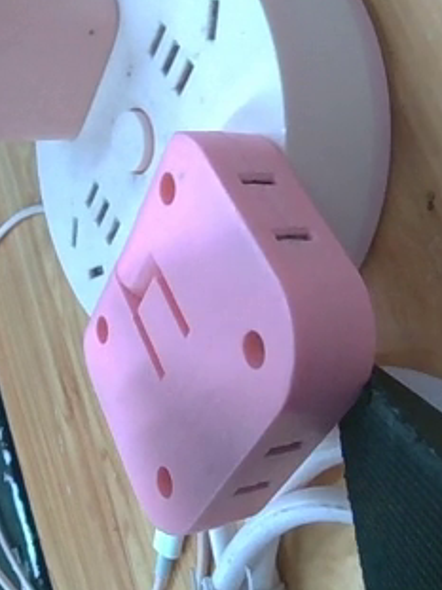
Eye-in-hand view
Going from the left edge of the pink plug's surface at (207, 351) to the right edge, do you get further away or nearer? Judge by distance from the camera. nearer
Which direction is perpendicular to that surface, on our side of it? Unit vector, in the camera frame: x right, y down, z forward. (-0.81, 0.09, -0.58)
